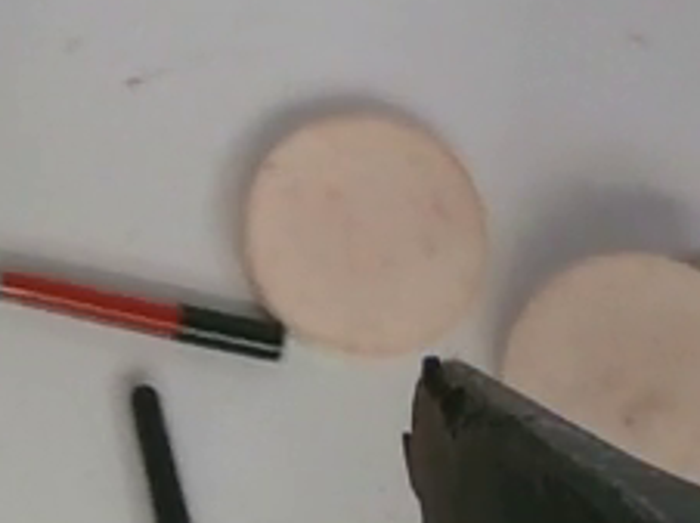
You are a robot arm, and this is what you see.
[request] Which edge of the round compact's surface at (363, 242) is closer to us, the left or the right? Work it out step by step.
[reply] Normal (right, down, forward): (0.34, -0.19, -0.92)
Result: Left
